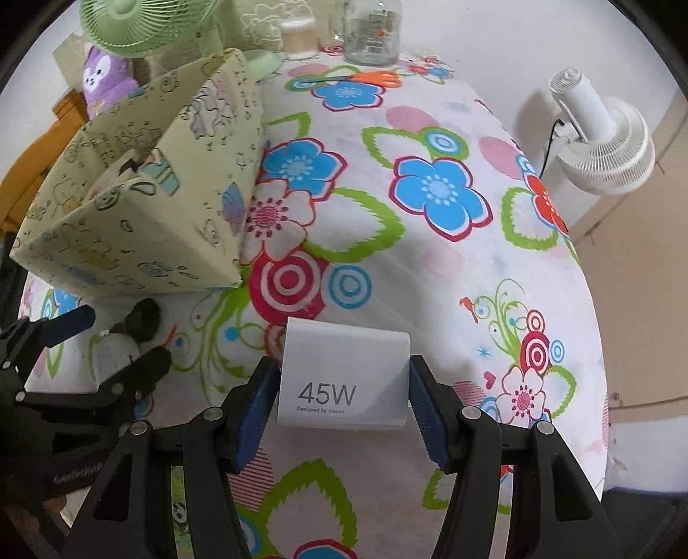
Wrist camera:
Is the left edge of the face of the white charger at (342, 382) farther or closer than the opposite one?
Closer

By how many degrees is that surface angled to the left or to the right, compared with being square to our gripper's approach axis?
15 degrees to the right

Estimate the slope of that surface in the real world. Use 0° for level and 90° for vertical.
15 degrees

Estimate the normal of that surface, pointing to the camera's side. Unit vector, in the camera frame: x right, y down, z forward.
x=0.23, y=-0.34, z=-0.91

